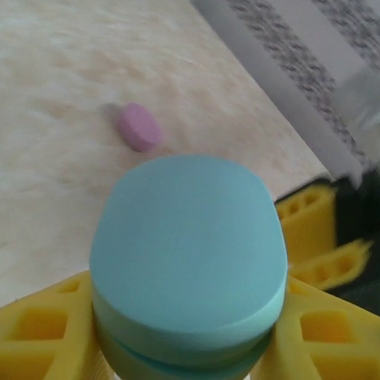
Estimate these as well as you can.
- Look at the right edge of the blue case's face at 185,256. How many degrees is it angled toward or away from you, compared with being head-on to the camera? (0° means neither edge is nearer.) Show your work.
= Normal (right, down, forward): x=0.04, y=-0.73, z=-0.68
Result: away from me by 2°
